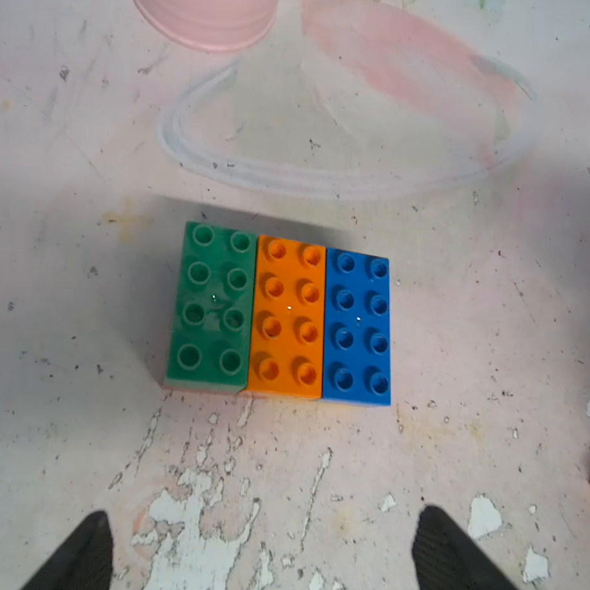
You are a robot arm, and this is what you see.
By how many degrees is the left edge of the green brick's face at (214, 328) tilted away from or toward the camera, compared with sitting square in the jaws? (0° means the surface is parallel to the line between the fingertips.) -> toward the camera by 15°
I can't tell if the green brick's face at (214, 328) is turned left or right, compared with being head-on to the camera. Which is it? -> right
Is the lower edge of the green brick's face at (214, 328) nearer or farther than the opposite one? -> nearer
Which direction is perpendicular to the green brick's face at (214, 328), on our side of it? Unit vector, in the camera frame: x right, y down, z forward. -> x=0.32, y=-0.30, z=-0.90
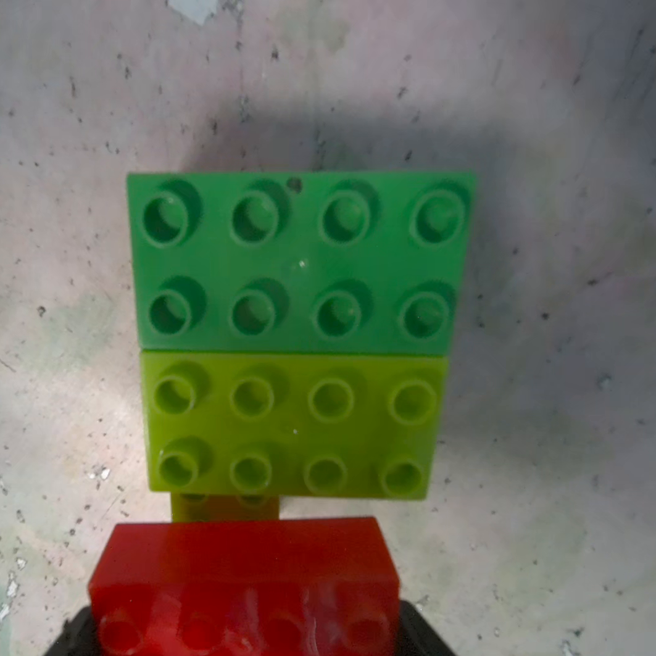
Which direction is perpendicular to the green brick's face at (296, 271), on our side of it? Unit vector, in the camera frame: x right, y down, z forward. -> x=0.20, y=0.13, z=-0.97
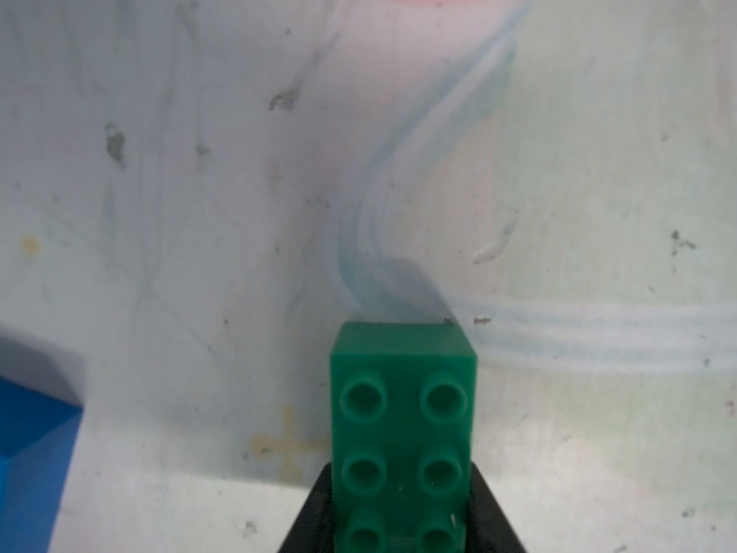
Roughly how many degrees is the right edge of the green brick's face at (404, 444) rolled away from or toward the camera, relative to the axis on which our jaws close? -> 0°
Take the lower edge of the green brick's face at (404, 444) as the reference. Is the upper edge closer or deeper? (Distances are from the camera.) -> closer
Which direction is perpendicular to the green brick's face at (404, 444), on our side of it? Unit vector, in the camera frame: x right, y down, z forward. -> x=-0.09, y=0.12, z=-0.99
